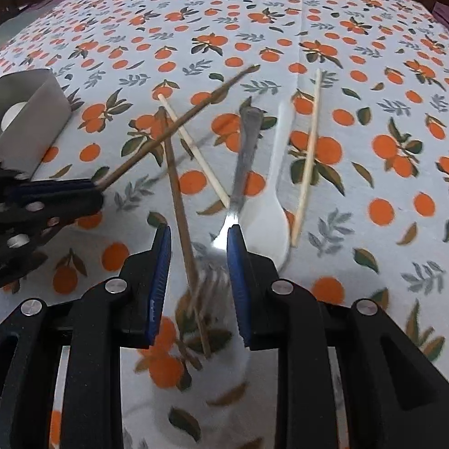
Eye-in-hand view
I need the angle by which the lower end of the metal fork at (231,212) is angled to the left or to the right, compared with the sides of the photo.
15 degrees left
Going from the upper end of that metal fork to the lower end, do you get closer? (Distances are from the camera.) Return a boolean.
true
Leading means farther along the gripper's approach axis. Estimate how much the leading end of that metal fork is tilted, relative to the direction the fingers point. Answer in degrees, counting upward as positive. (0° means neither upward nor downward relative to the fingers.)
39
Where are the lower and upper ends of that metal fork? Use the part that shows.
(202,315) and (256,107)
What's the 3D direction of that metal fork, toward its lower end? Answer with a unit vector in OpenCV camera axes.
(-0.24, 0.88, -0.41)
